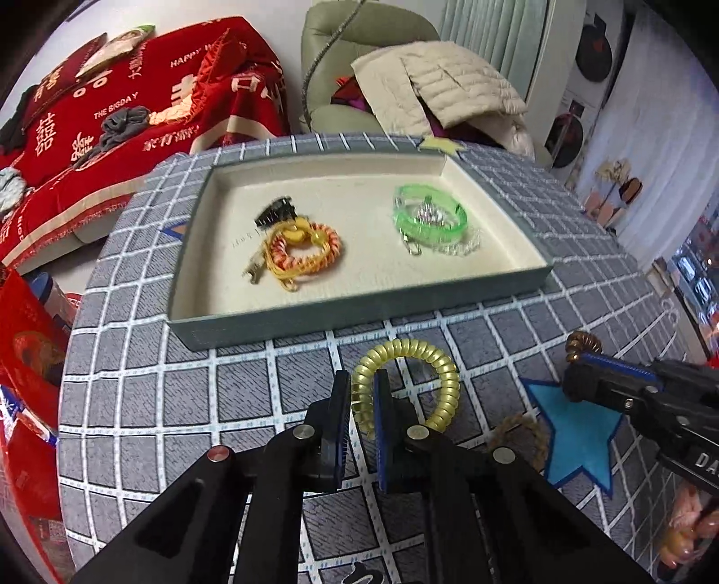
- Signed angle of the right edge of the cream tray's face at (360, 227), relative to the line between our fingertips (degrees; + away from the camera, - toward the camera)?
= 5
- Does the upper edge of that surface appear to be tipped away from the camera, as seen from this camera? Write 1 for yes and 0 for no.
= 1
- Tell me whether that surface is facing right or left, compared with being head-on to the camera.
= right
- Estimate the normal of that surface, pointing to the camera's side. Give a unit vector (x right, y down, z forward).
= x=0.10, y=-0.63, z=-0.77
